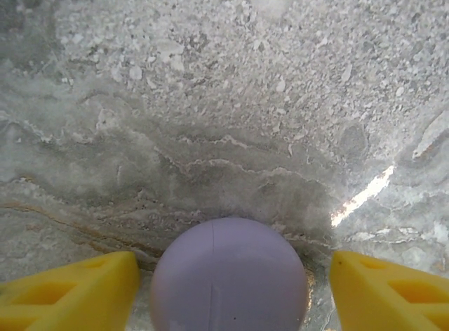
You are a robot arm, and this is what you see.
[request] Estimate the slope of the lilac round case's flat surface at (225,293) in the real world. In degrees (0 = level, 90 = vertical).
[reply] 14°
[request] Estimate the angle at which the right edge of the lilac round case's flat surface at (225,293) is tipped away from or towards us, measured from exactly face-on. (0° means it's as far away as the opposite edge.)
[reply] 2° towards us
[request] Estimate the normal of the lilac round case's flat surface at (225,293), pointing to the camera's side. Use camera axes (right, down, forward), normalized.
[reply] (-0.03, -0.04, -1.00)
